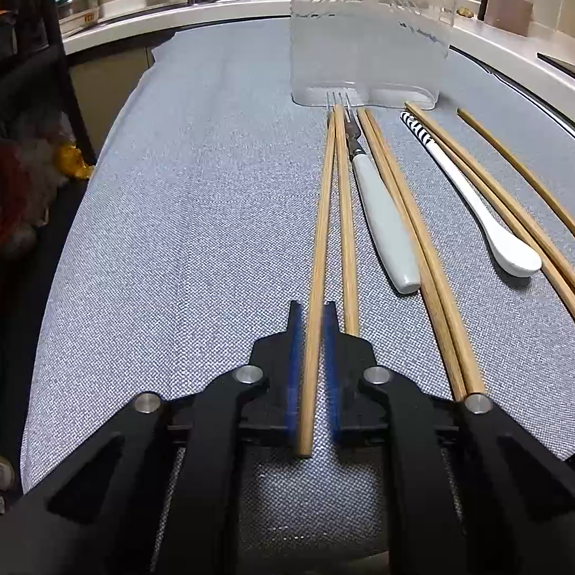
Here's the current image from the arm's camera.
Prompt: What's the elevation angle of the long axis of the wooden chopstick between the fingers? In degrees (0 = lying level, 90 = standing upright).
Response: 2 degrees

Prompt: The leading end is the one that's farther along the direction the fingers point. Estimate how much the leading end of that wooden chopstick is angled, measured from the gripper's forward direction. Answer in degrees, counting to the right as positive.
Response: 5

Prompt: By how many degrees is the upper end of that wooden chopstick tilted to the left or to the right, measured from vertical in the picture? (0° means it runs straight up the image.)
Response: 5 degrees right

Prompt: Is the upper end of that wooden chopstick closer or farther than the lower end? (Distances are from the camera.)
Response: Farther

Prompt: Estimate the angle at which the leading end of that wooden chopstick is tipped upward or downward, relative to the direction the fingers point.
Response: 28 degrees up

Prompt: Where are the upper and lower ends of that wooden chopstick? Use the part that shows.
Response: (331, 115) and (301, 456)

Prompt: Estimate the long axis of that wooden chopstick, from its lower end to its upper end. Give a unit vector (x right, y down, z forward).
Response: [0.13, -0.80, 0.58]

